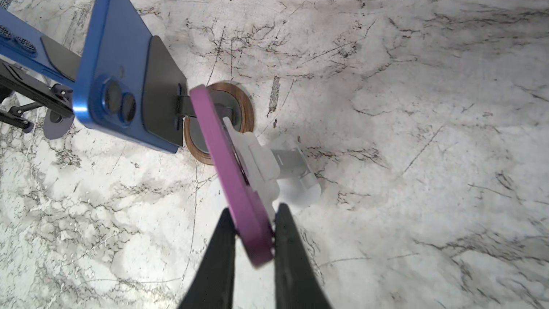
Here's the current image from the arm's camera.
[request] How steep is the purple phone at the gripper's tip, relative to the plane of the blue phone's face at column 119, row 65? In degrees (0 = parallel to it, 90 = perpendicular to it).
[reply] 24 degrees
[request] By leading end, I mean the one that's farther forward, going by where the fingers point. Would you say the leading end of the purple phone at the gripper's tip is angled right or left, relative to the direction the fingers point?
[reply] Left
